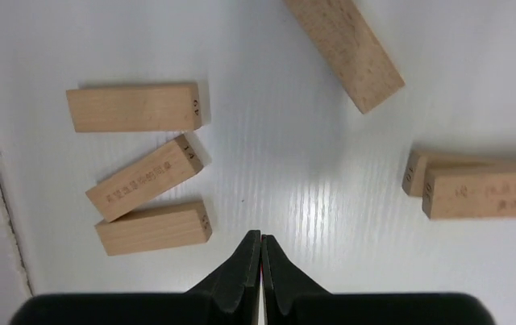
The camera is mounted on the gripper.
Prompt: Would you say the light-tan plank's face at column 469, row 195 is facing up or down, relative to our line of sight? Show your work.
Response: Normal (right, down, forward): (-0.11, 0.26, -0.96)
Result: Down.

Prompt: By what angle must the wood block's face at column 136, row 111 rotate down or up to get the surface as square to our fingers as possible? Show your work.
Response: Normal (right, down, forward): (-0.12, 0.25, -0.96)
Fingers: (0.00, -0.68, 0.73)
Result: Turn it 28 degrees down.

